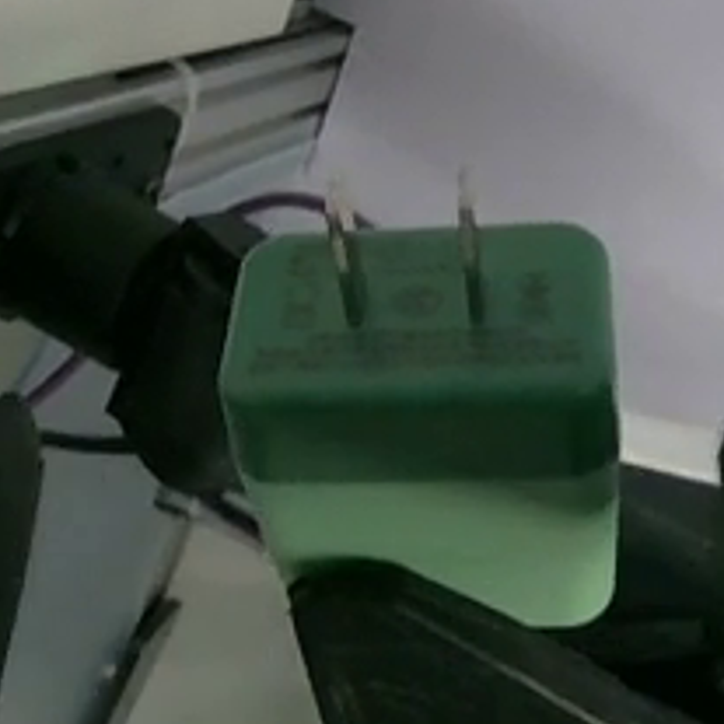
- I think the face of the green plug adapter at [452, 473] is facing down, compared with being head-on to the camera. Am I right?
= yes
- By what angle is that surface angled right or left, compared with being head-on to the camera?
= 3 degrees left
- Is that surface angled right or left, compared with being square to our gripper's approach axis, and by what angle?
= 2 degrees left
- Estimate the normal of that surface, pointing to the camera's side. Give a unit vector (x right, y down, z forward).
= x=-0.08, y=0.72, z=-0.69
